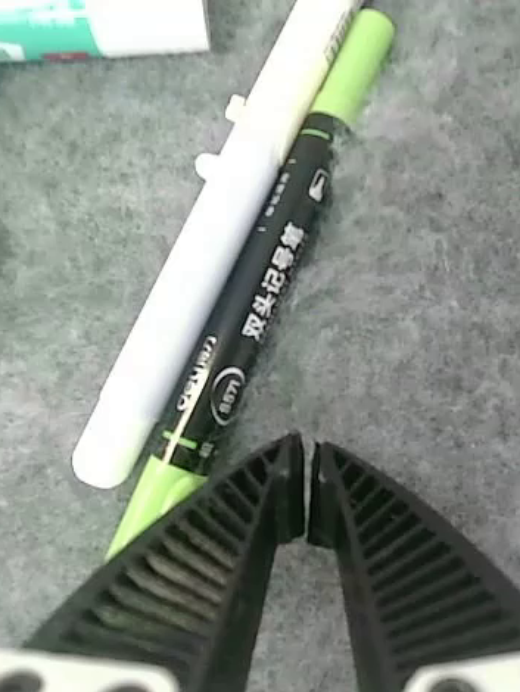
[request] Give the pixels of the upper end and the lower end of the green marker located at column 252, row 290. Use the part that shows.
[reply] column 376, row 10 and column 130, row 565
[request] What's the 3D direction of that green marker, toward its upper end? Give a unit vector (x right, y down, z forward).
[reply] (0.40, -0.92, 0.05)
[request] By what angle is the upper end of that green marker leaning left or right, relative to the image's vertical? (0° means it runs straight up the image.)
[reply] Right by 24 deg.
